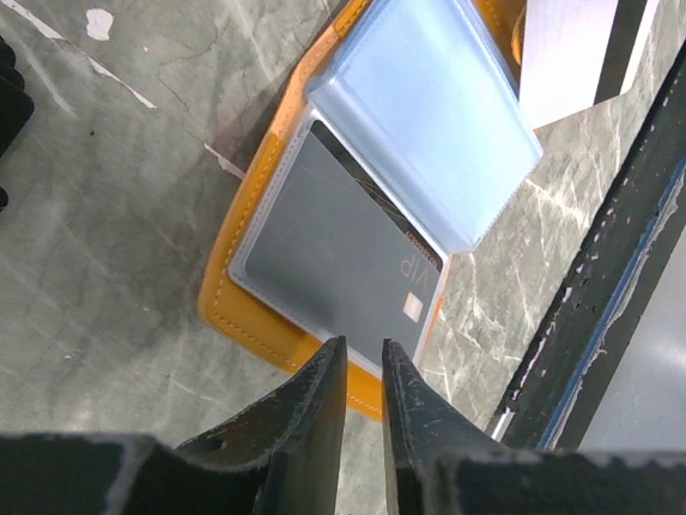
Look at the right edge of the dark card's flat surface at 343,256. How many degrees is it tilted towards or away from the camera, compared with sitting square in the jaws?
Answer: 49° away from the camera
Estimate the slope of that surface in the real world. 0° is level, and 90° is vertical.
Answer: 17°
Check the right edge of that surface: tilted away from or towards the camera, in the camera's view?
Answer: away from the camera
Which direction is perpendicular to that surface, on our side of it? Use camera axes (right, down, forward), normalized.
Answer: [0.70, -0.05, -0.71]
